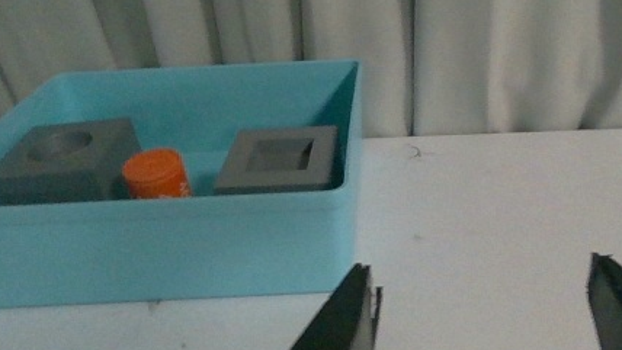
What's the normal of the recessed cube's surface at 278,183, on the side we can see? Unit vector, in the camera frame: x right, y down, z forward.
[-0.13, -0.79, -0.59]
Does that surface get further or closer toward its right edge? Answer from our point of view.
Closer
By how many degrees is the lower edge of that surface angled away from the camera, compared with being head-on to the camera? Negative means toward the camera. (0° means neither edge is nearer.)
-53
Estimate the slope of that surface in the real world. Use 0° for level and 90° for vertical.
3°
